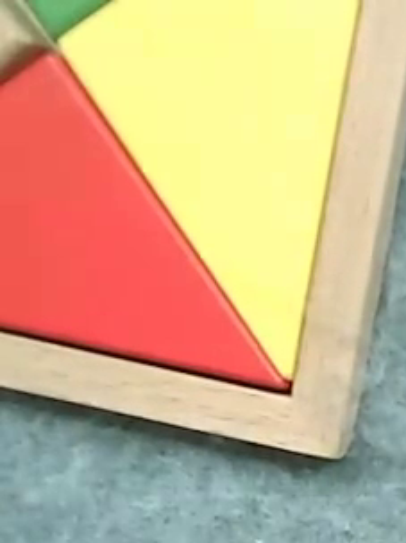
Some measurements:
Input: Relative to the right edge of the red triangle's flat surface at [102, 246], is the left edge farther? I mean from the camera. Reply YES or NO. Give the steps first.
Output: Normal (right, down, forward): x=-0.41, y=-0.01, z=-0.91
Result: YES
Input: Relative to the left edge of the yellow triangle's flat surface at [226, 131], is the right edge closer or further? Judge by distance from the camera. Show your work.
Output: Normal (right, down, forward): x=-0.39, y=-0.02, z=-0.92
Result: closer
